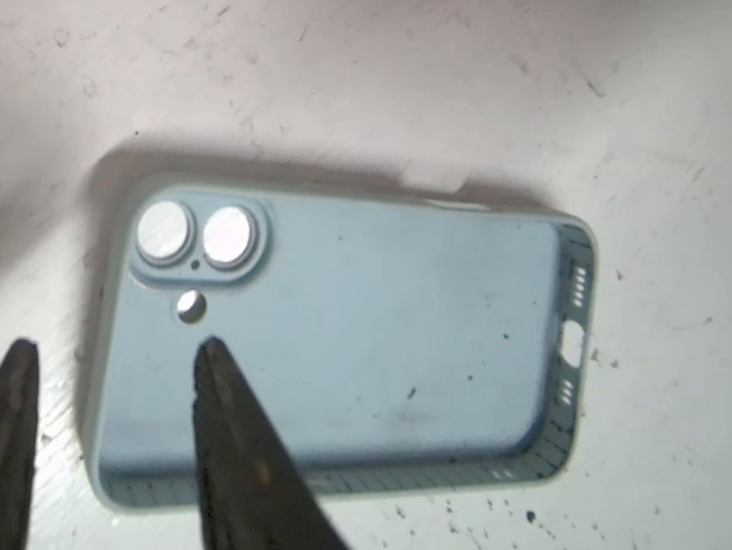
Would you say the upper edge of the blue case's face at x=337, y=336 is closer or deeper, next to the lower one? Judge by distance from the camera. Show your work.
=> Normal (right, down, forward): (0.61, 0.31, -0.73)
Result: closer
